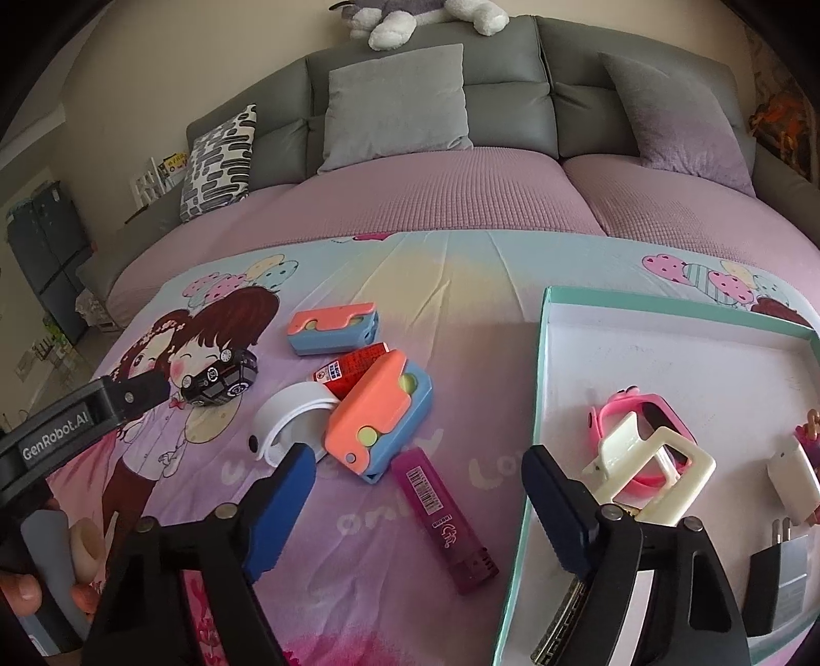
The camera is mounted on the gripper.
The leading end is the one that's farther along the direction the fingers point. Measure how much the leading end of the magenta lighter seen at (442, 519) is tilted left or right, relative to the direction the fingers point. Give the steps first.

Ends: upper (403, 450); lower (482, 586)
Axis, lower to upper (right, down, forward): x=-0.41, y=-0.52, z=0.74
Fingers: x=0.02, y=-0.17, z=0.99
Result: 28 deg left.

